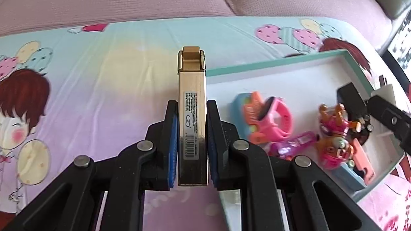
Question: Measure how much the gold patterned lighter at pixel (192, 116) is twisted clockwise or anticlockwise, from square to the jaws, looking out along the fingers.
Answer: 1 deg anticlockwise

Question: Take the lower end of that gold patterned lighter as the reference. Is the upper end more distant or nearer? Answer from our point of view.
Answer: More distant

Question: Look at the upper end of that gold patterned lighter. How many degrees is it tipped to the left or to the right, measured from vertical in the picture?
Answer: 1 deg left

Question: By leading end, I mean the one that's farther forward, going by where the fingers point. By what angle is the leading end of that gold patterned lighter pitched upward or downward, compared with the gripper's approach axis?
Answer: 47 deg up

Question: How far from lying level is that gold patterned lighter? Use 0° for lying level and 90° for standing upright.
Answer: 15 deg

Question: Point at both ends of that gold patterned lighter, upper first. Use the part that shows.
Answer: (190, 46) and (194, 185)

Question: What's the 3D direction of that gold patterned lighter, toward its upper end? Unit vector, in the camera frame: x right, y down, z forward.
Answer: (-0.04, -0.98, 0.19)

